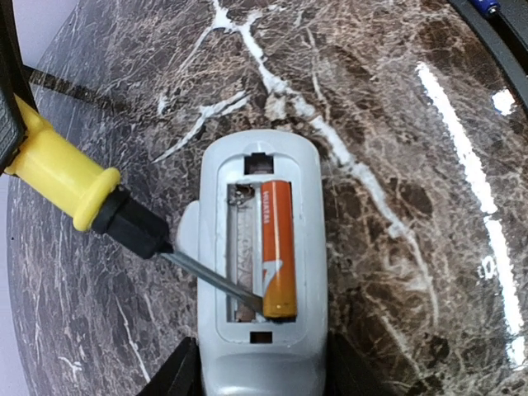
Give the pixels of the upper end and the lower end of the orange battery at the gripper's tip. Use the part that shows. (276, 180) and (279, 320)
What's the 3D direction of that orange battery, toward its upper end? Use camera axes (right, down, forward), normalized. (-0.01, -0.93, 0.37)
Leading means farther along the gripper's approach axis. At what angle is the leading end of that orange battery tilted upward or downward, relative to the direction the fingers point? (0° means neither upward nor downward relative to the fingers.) 45° up
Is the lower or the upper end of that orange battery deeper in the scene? upper
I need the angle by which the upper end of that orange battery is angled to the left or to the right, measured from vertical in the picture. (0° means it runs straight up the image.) 1° left
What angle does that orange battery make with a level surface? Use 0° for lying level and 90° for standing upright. 11°
